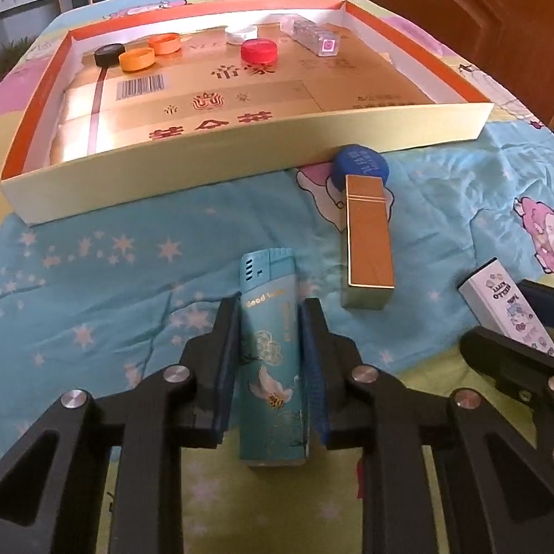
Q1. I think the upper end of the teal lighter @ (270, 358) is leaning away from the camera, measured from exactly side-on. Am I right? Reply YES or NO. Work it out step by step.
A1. Ends: upper (267, 248); lower (274, 466)
Axis, lower to upper (right, down, forward): [-0.04, -0.89, 0.45]
Result: YES

